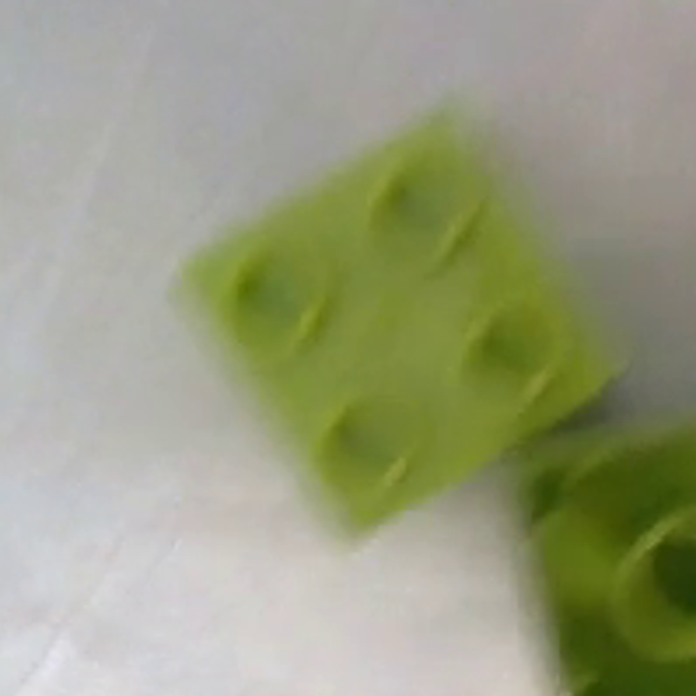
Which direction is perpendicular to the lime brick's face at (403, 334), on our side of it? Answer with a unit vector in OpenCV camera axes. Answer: (-0.18, 0.03, -0.98)
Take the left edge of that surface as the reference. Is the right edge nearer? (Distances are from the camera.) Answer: yep
